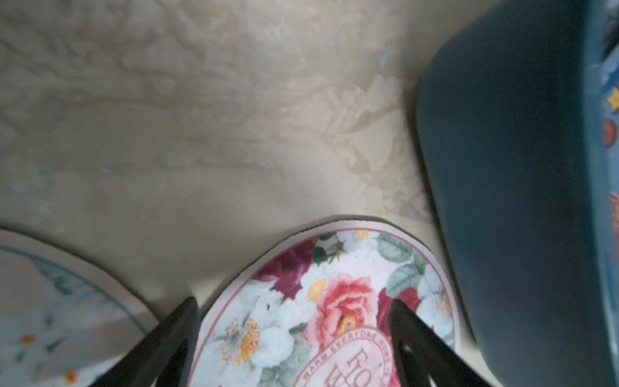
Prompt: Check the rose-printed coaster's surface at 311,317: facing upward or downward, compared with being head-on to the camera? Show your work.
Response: Normal (right, down, forward): [0.34, 0.11, -0.93]
Result: downward

